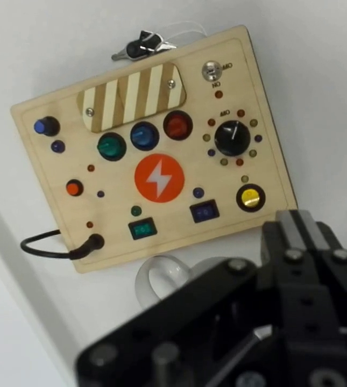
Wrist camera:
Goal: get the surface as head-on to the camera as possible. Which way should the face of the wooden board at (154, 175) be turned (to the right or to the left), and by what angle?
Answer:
Turn it 15 degrees right.
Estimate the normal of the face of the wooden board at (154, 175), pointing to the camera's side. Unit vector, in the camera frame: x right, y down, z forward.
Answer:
x=-0.21, y=0.24, z=-0.95
